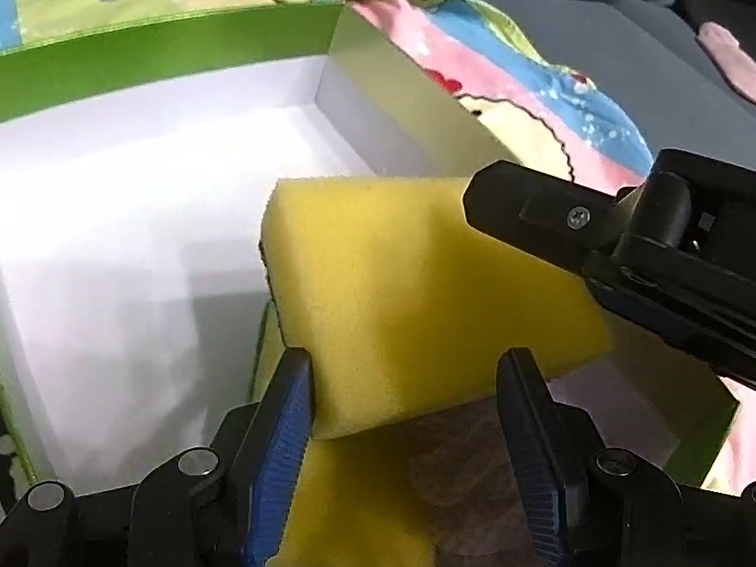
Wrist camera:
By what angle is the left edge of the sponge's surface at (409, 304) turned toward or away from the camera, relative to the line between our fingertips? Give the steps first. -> Normal (right, down, forward): [0.33, -0.29, -0.90]
Line between the fingertips: [1.00, 0.01, -0.04]
Result: toward by 21°
